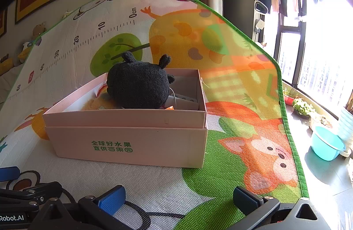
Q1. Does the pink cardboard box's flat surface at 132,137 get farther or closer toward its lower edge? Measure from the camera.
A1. Farther

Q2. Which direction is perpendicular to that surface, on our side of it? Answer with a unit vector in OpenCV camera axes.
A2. x=-0.06, y=0.61, z=-0.79

